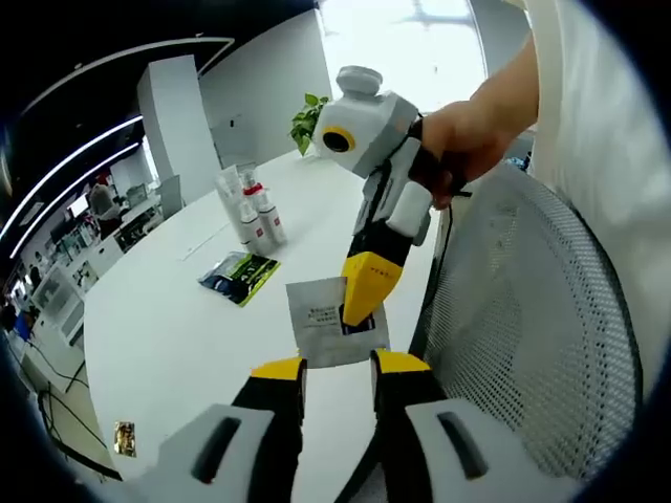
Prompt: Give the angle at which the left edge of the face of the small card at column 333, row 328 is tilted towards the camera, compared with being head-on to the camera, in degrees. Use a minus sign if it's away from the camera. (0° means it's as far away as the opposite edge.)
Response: 4

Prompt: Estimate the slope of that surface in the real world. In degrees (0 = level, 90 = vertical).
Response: 43 degrees.

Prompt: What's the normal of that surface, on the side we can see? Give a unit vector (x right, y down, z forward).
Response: [0.07, -0.23, -0.97]

